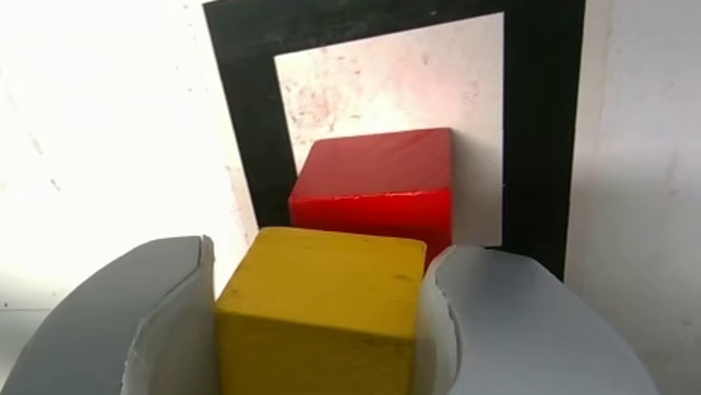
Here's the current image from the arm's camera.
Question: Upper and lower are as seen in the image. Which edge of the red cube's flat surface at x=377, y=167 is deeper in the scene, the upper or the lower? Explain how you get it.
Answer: Normal (right, down, forward): x=-0.11, y=-0.89, z=-0.45
Result: Upper

